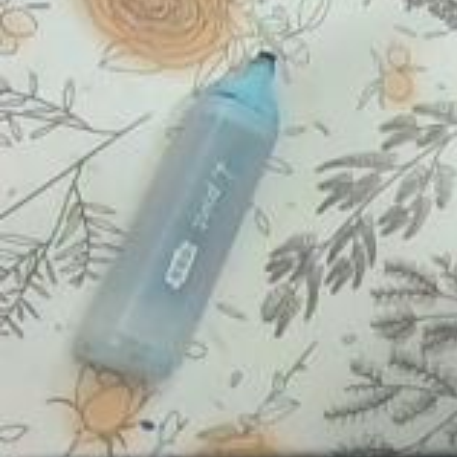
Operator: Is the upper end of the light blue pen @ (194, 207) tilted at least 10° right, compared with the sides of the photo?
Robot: yes
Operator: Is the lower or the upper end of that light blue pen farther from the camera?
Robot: upper
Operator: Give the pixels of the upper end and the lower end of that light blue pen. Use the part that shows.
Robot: (264, 52) and (120, 373)
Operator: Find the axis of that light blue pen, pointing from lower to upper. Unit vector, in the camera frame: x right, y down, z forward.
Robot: (0.30, -0.85, 0.43)
